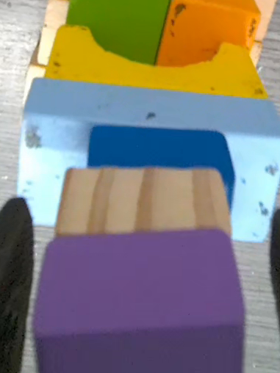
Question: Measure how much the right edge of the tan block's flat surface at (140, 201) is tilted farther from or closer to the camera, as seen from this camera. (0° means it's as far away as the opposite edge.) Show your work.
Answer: Normal (right, down, forward): (0.04, -0.79, -0.62)
Result: 4° farther

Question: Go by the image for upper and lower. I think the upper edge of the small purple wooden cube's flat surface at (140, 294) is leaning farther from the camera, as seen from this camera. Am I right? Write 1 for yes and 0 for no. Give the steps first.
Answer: Normal (right, down, forward): (0.03, -0.71, -0.70)
Result: 1

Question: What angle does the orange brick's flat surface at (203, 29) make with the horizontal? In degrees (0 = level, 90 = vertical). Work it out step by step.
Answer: Normal (right, down, forward): (0.02, 0.57, -0.82)
Up: (-0.01, 0.67, -0.74)
Result: 8°

